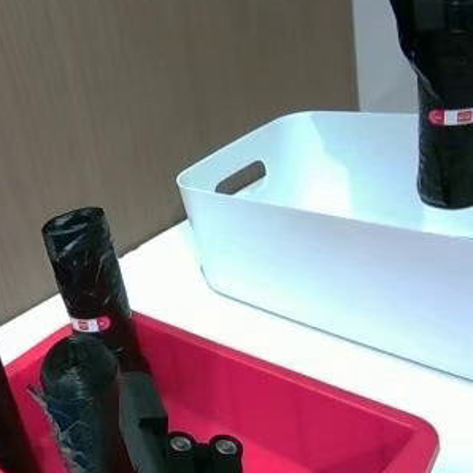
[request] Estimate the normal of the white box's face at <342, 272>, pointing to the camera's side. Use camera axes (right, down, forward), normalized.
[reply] x=-0.62, y=0.51, z=-0.60
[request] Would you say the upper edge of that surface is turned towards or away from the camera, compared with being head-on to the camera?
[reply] Towards.
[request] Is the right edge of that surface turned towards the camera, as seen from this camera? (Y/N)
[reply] Y
